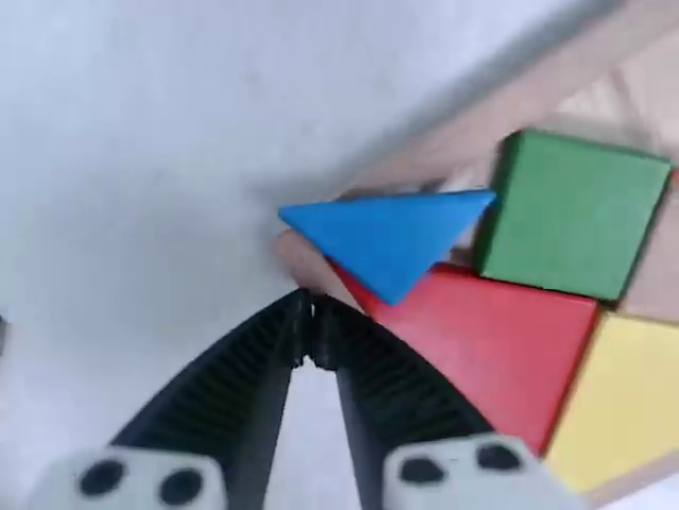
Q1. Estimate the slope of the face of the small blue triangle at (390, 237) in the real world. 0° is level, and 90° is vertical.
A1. 3°

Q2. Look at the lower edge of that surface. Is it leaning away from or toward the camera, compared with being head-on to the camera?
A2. Away

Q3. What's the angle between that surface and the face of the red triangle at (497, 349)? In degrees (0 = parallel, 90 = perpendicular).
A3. 2°

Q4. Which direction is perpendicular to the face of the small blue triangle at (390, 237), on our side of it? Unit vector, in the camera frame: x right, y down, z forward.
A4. (-0.03, 0.33, -0.95)

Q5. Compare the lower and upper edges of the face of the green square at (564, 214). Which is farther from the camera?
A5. Lower

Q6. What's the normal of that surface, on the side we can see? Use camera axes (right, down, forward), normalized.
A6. (-0.05, 0.25, -0.97)

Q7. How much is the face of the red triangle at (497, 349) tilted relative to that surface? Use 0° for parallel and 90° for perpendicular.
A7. 3°

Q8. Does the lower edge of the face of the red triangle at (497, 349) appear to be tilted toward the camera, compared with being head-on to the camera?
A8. No

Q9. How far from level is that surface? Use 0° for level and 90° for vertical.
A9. 2°

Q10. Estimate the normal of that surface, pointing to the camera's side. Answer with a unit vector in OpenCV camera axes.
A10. (-0.06, 0.30, -0.95)

